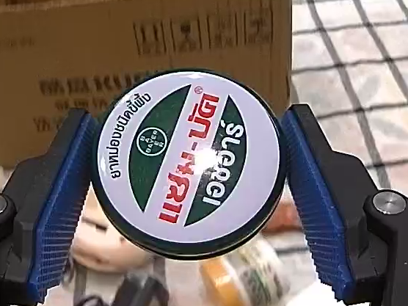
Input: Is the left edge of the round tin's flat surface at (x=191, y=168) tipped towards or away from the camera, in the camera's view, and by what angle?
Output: away by 1°
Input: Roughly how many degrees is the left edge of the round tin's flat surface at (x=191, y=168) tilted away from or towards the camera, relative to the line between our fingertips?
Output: away by 2°
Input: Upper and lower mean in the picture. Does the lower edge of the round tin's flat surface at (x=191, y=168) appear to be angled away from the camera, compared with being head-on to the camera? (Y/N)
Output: N
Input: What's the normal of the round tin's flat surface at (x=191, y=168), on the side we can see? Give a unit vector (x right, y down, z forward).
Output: (0.00, -0.28, -0.96)
